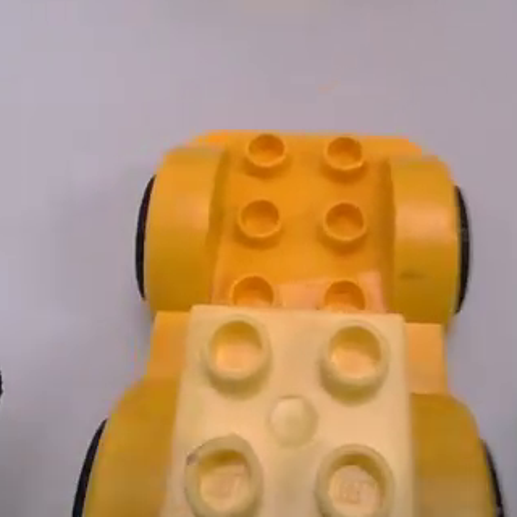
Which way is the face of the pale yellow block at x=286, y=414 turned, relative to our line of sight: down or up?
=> Up.
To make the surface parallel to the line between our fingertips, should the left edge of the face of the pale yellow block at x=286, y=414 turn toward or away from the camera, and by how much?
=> 0 deg.
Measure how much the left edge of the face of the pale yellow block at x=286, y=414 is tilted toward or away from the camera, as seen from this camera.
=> 1 deg away from the camera.
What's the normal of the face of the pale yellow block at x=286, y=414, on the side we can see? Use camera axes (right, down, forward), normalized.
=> [-0.05, -0.45, -0.89]
